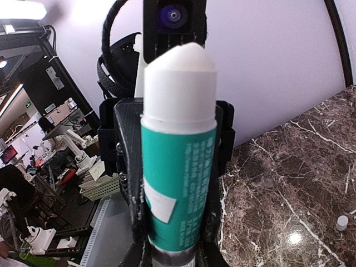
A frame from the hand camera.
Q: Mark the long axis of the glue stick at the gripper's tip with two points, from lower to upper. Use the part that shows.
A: (x=171, y=266) and (x=181, y=42)
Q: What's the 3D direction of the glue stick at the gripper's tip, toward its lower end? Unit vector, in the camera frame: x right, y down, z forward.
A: (-0.04, 0.94, 0.33)
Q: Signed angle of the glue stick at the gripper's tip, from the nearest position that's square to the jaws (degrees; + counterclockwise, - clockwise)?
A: -2
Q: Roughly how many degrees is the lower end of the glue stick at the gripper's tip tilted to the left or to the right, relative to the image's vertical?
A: Left by 2°.
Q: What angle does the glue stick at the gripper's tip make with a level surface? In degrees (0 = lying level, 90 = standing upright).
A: 58°.
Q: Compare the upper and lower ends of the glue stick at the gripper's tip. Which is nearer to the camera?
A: Upper.
